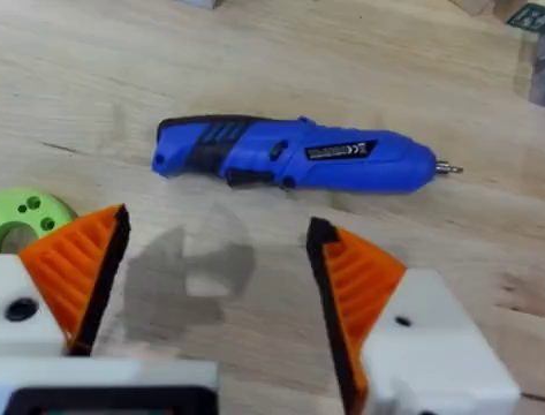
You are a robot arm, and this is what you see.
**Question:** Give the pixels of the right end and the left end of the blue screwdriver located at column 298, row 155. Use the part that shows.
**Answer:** column 462, row 173 and column 154, row 138

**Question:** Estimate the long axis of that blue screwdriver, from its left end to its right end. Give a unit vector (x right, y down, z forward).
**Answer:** (0.99, 0.12, 0.08)

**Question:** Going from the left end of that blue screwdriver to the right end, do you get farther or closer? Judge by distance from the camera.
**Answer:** Farther.

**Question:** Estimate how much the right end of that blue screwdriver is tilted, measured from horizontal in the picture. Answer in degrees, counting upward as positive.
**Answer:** -6

